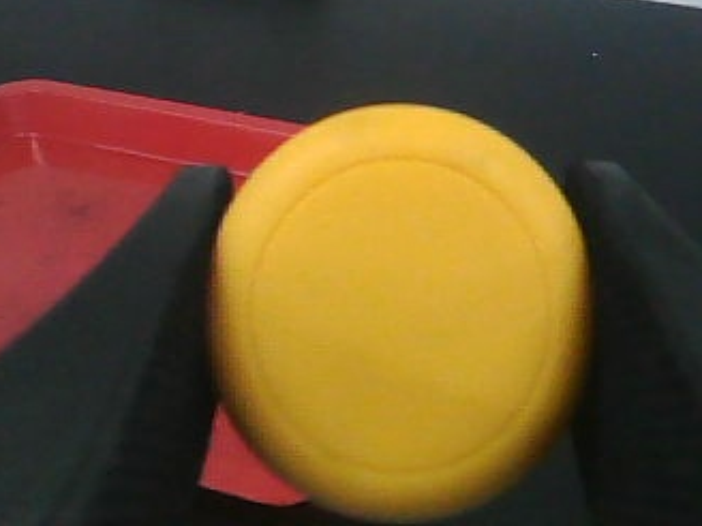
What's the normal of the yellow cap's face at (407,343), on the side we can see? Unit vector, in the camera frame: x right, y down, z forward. (-0.01, -0.08, -1.00)
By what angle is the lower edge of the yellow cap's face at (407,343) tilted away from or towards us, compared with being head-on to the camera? 0 deg.
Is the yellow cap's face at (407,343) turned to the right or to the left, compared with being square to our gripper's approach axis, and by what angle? 0 deg.
